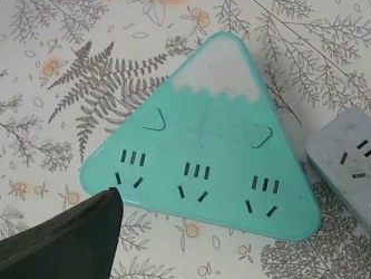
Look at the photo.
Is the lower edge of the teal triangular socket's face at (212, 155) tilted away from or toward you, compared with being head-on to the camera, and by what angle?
6° toward
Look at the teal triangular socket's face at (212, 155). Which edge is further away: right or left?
left
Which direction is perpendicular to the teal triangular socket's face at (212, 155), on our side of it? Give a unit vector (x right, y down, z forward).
x=-0.32, y=-0.13, z=-0.94
